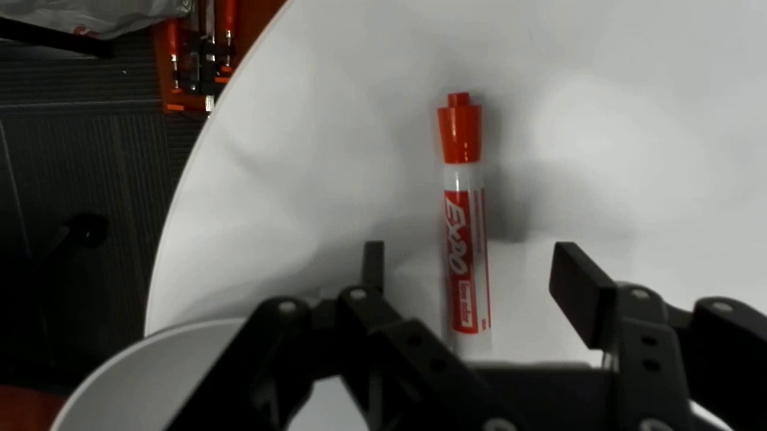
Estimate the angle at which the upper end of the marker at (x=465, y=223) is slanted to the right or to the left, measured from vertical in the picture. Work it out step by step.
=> Ends: upper (x=458, y=92); lower (x=473, y=355)
Result: left by 3 degrees
